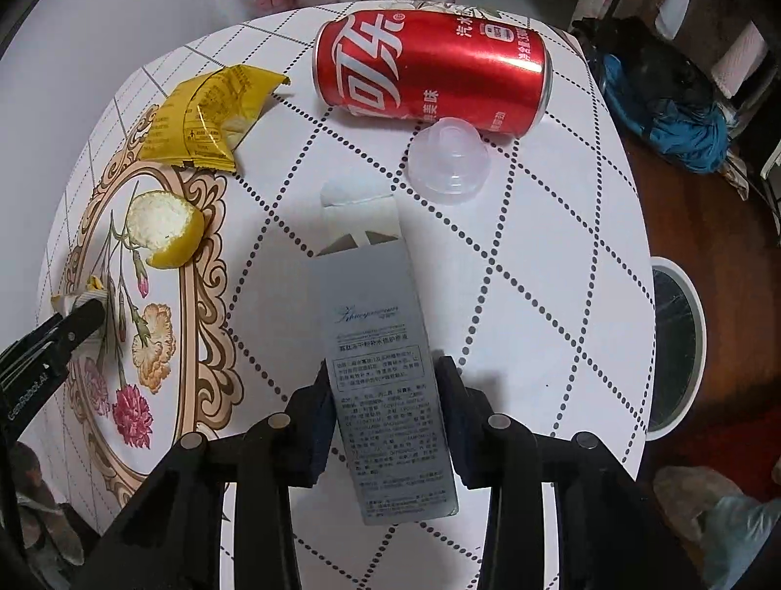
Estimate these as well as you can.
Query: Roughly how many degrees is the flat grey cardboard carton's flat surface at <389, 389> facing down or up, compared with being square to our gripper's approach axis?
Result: Up by 26 degrees
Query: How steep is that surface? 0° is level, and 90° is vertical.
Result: 1 degree
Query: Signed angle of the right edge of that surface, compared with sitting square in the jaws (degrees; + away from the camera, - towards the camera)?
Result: -4
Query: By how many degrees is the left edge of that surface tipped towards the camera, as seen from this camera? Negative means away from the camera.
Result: -4
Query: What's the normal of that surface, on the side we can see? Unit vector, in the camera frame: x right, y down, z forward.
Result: [-0.06, -0.16, -0.98]
